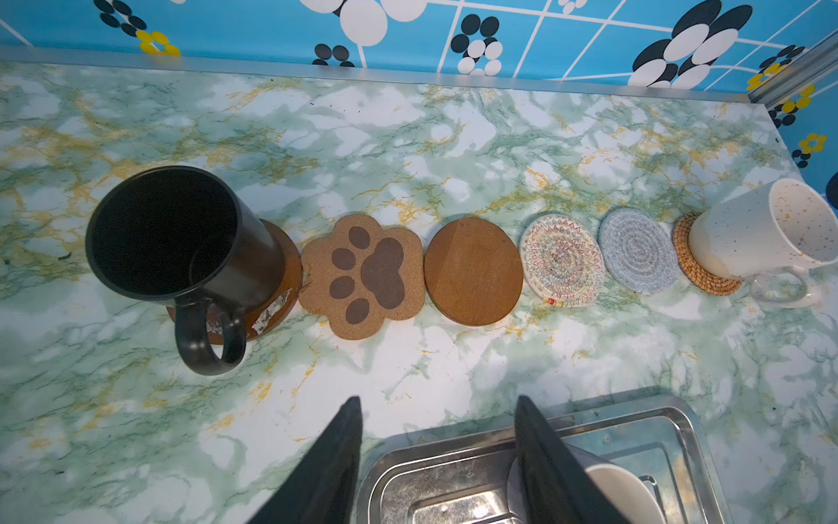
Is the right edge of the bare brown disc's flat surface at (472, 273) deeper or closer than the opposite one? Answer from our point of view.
deeper
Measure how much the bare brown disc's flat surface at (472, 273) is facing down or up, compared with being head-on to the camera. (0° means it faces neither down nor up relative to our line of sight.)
15 degrees up
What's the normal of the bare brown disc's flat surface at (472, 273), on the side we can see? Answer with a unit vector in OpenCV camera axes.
(0.12, -0.28, -0.95)
